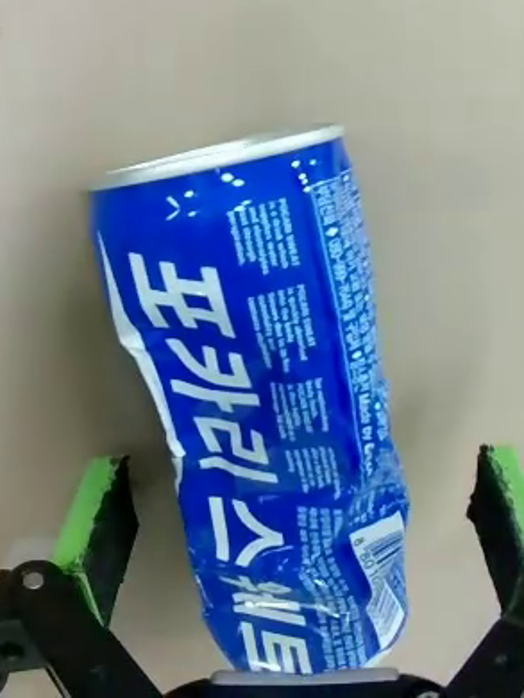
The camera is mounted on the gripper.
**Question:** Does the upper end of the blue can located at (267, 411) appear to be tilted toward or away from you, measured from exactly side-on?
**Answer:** Toward me.

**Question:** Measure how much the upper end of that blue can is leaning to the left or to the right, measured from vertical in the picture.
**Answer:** To the left by 13°.

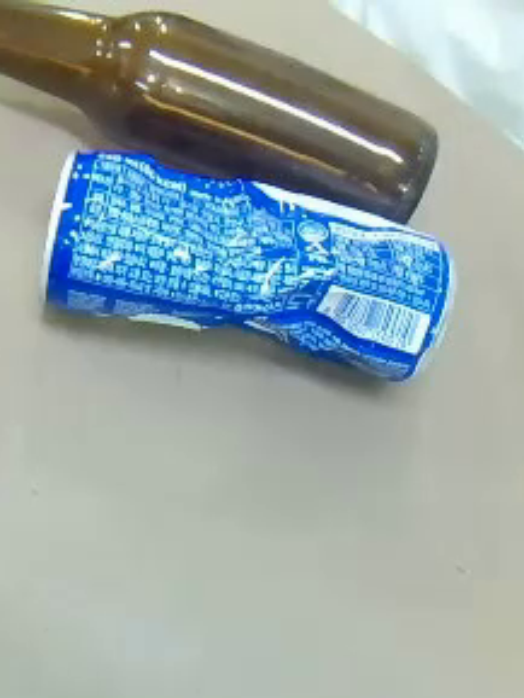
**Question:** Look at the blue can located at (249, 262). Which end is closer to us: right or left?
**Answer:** The left end.

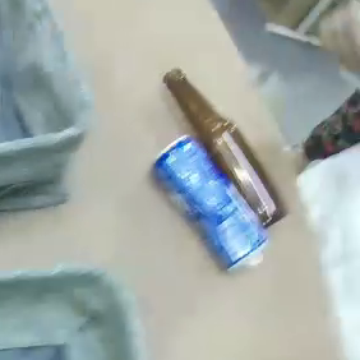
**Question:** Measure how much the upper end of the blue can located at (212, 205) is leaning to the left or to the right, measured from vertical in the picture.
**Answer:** To the left by 37°.

